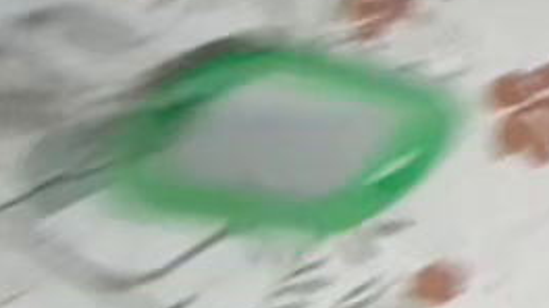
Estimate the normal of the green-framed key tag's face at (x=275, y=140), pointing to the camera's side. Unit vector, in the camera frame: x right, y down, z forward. x=-0.65, y=-0.03, z=-0.76
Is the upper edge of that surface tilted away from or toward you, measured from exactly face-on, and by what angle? 3° away from me
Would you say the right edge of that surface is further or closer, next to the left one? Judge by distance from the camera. closer
